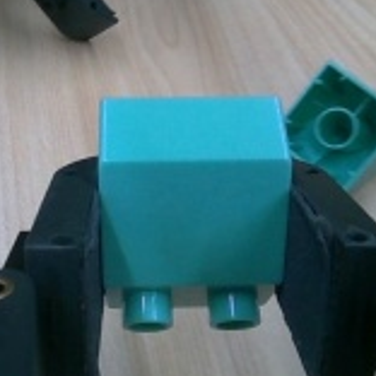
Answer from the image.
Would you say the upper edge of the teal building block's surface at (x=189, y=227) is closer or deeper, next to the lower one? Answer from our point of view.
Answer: closer
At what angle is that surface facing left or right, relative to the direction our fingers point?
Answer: 0 deg
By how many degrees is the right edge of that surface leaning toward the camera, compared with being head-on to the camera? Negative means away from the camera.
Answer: -5
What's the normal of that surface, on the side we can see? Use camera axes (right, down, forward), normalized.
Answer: [0.09, 0.24, -0.97]
